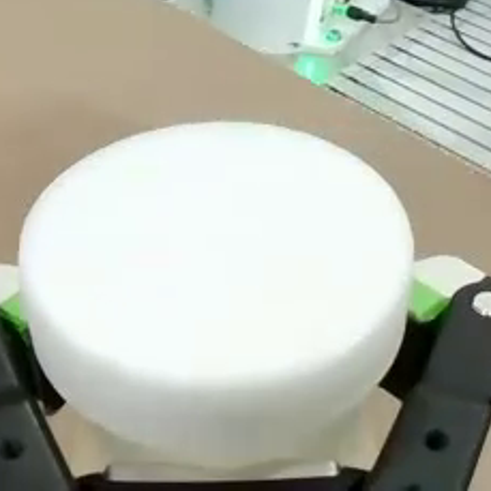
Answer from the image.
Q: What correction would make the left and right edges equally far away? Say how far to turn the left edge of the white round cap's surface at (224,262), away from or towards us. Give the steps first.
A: Normal (right, down, forward): (-0.03, -0.68, -0.73)
Result: Turn it towards us by 3 degrees.
